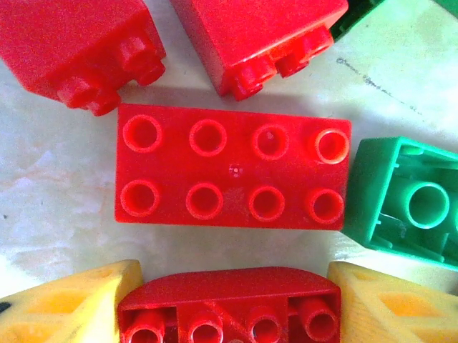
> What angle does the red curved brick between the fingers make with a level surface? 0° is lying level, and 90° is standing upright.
2°
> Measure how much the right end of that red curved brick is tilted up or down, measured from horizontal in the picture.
up by 2°
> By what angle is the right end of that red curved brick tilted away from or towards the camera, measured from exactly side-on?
away by 3°
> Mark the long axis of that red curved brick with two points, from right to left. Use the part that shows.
(342, 303) and (117, 310)
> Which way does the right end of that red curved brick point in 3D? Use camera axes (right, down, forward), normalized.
x=1.00, y=-0.01, z=0.05
